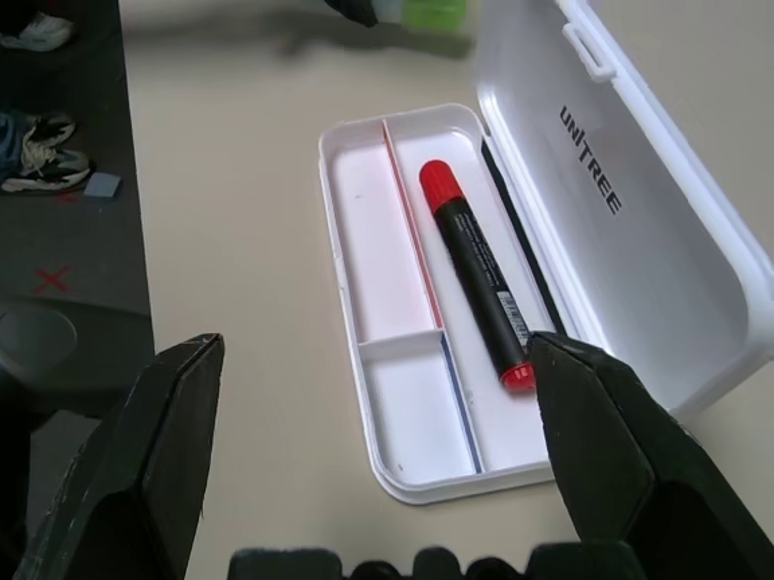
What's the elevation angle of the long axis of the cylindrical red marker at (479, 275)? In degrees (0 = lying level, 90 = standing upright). 0°.
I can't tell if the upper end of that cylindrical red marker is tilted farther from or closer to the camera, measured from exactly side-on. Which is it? Farther.
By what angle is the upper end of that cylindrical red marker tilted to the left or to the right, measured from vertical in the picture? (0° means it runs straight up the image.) Left by 23°.
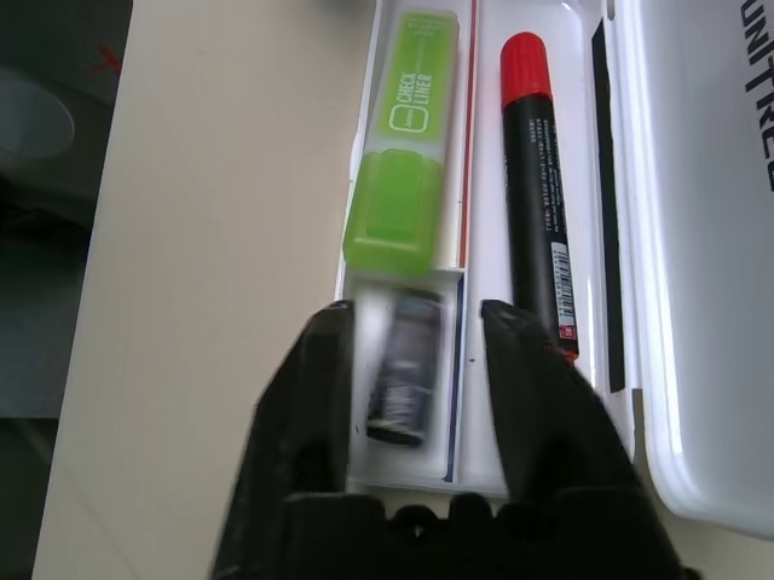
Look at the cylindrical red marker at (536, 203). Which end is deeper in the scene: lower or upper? Upper.
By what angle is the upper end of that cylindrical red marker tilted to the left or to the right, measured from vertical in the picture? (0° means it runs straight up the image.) Left by 6°.
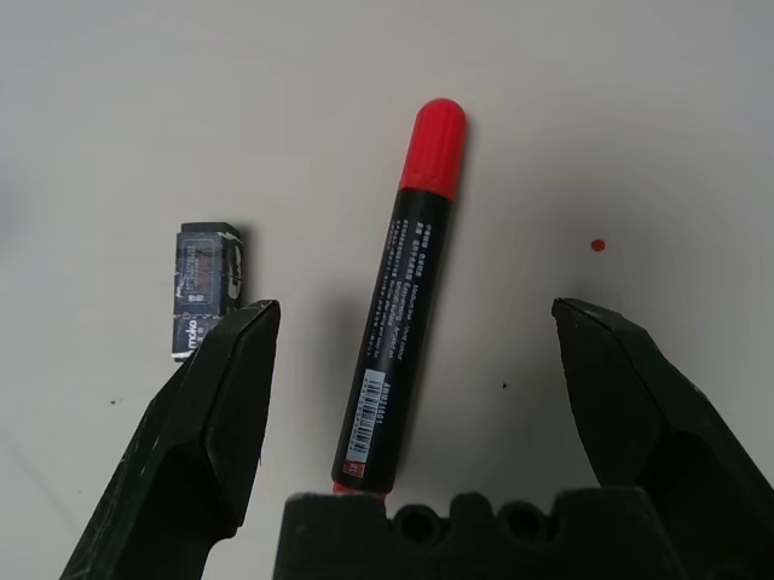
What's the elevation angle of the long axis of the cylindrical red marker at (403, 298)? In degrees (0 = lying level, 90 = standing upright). 1°.
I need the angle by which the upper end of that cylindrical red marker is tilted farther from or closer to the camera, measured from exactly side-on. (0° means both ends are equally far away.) Farther by 5°.
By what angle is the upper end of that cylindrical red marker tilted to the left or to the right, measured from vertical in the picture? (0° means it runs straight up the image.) Right by 13°.
